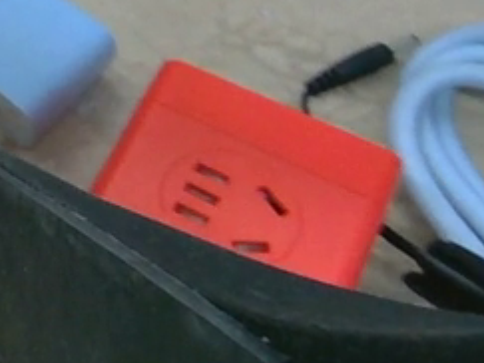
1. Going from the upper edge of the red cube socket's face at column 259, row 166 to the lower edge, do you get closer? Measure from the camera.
yes
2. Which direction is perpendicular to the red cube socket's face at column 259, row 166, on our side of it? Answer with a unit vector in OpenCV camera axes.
(0.25, -0.38, -0.89)
